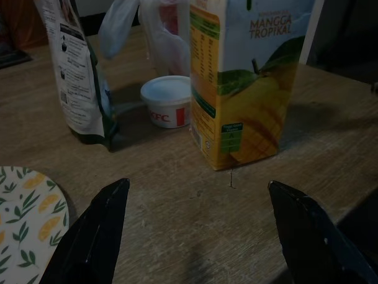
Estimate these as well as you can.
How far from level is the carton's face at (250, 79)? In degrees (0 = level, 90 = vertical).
89°
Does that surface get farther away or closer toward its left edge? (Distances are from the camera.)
closer
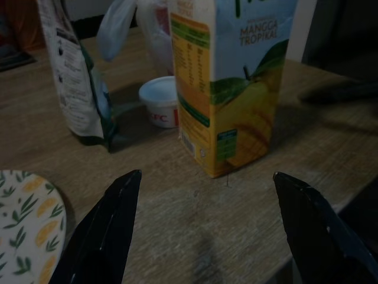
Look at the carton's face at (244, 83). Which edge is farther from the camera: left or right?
right
